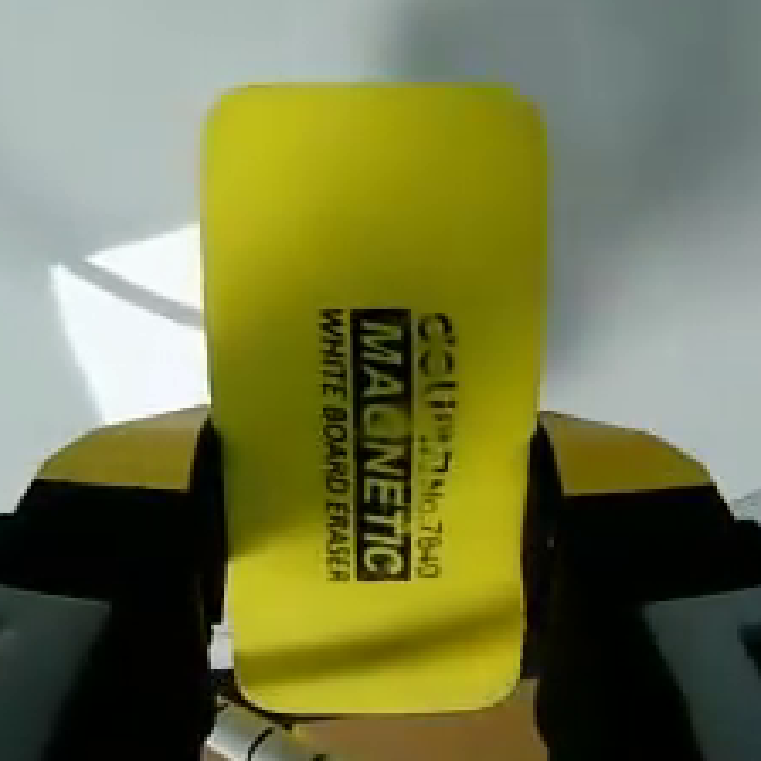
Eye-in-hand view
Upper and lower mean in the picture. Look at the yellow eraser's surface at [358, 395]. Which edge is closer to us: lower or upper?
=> Upper.
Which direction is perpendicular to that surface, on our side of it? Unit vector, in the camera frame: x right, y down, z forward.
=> [0.01, 0.27, -0.96]
